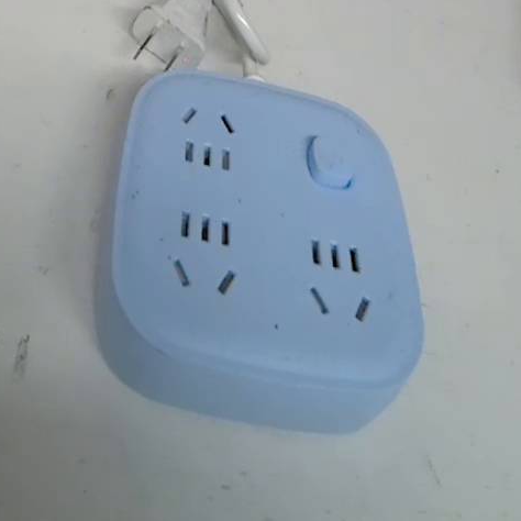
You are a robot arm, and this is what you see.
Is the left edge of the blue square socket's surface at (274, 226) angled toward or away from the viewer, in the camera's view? toward the viewer
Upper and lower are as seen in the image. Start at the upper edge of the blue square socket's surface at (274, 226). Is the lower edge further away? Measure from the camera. no
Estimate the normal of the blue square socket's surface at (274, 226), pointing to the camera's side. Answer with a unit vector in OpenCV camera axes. (0.31, -0.48, -0.82)
